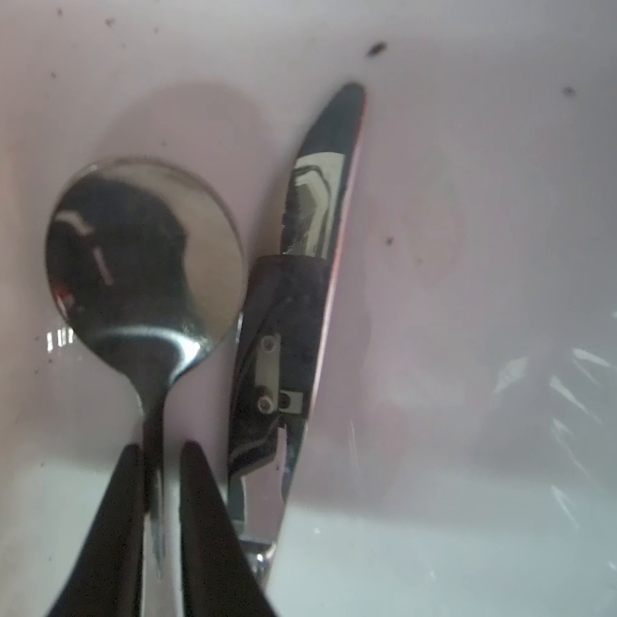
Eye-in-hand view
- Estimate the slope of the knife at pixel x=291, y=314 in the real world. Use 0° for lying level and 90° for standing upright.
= 1 degree.
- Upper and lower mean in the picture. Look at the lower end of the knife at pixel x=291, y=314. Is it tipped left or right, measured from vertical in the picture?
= Left.
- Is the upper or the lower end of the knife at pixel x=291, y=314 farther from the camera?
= The lower end.
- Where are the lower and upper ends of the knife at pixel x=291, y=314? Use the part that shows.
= x=236, y=575 and x=340, y=81
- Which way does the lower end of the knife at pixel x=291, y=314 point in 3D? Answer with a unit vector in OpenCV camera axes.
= (-0.23, 0.89, 0.39)
